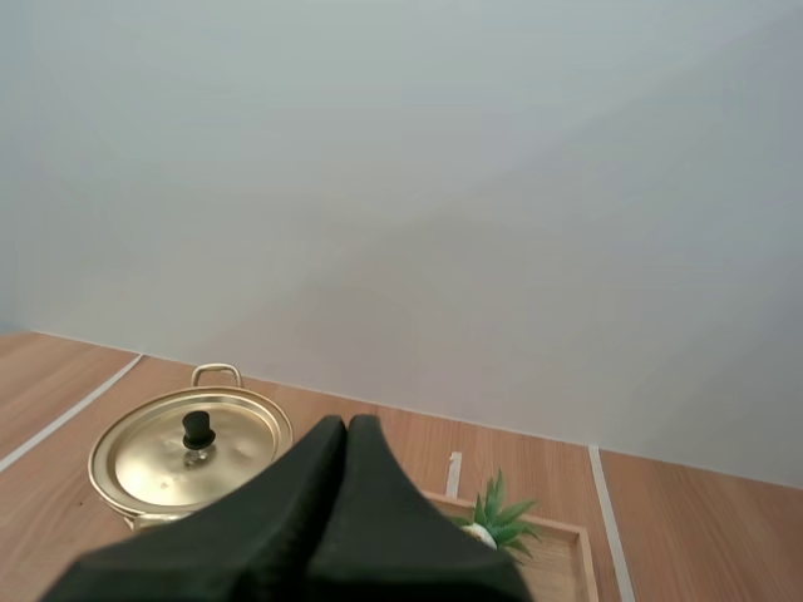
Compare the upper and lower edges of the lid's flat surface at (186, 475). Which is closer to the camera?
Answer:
Lower
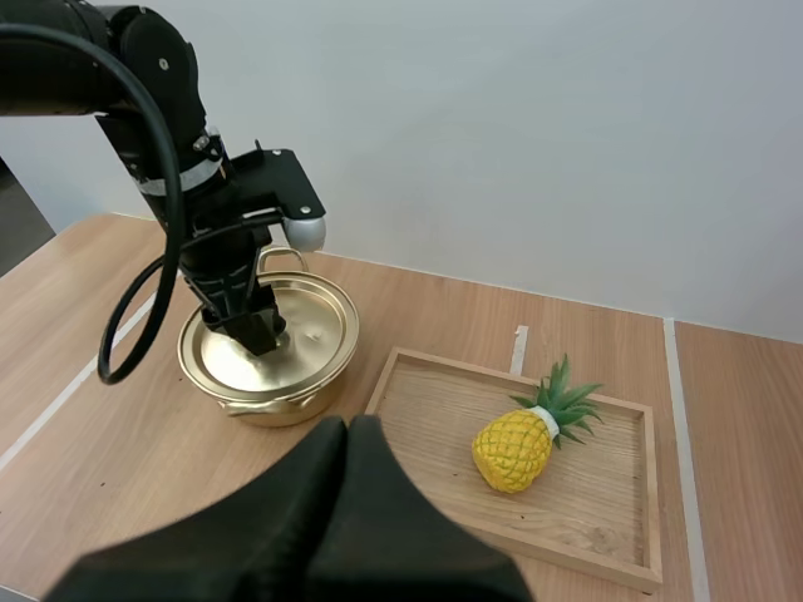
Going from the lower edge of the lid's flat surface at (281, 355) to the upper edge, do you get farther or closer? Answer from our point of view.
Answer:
Farther
